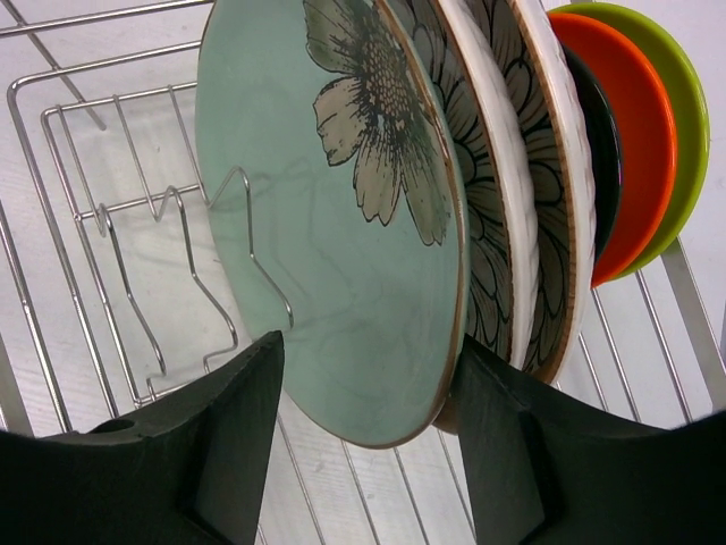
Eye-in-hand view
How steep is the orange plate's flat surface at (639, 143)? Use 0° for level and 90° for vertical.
52 degrees
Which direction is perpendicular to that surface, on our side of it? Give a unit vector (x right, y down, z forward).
x=-0.54, y=0.29, z=-0.79
